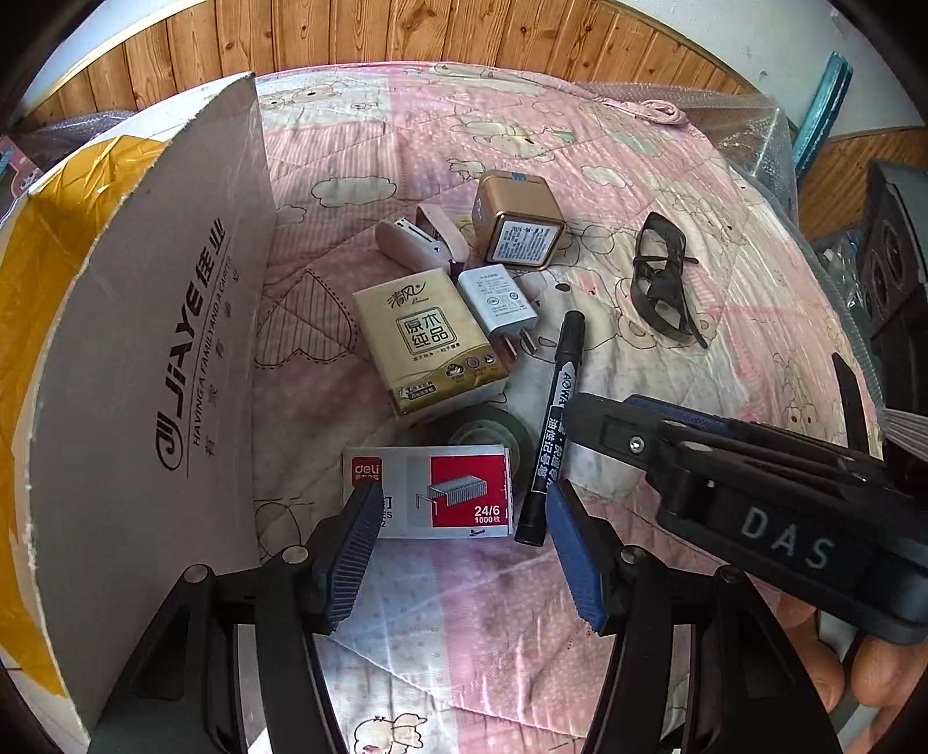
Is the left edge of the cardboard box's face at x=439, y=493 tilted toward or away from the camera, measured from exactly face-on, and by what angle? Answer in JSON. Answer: {"direction": "away", "degrees": 4}
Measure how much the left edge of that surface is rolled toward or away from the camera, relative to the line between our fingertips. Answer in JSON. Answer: {"direction": "away", "degrees": 1}
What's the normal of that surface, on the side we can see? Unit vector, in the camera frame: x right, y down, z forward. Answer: [0.00, -0.31, -0.95]
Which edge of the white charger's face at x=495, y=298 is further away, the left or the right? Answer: right
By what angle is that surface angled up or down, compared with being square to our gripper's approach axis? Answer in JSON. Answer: {"direction": "up", "degrees": 40}
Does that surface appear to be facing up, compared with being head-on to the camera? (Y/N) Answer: Y
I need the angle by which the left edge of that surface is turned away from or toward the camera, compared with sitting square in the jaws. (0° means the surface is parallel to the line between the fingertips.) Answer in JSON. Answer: {"direction": "toward", "degrees": 7}
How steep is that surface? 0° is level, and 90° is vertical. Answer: 1 deg
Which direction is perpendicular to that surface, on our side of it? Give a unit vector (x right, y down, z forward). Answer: [0.13, -0.45, -0.88]
